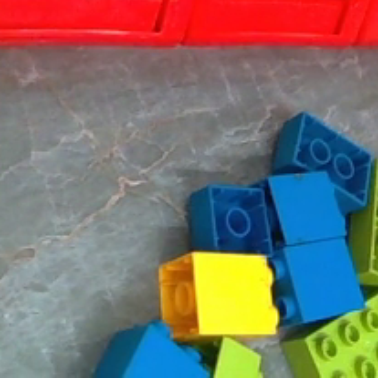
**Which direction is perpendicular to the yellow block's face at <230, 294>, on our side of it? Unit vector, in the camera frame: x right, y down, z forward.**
x=0.50, y=-0.27, z=-0.82

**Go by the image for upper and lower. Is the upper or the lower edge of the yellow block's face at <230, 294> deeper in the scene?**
upper

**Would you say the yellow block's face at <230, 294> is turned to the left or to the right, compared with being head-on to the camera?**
right

